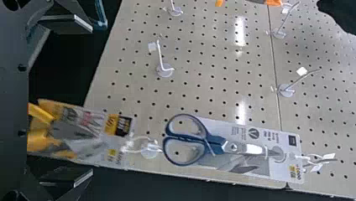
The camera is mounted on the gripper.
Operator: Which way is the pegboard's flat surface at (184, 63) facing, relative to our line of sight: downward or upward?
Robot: Up.
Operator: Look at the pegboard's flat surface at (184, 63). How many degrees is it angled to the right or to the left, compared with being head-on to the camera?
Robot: Right by 11 degrees.
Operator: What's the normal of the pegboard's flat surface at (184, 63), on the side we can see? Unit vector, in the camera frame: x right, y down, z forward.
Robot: (0.13, -0.38, -0.92)
